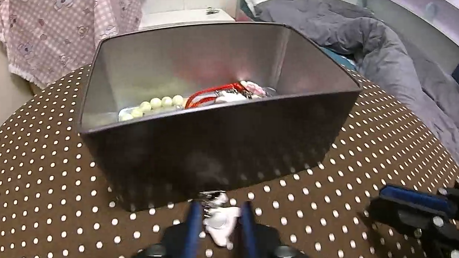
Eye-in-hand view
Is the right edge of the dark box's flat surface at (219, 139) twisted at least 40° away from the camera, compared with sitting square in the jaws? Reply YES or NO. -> NO
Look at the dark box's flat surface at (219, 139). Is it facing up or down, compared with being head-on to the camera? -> down
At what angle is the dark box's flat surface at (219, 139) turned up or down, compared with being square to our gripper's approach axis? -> down by 36°
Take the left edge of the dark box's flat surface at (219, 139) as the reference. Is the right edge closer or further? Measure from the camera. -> further
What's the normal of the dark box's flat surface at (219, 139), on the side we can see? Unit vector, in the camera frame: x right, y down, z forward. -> (0.32, 0.69, -0.65)
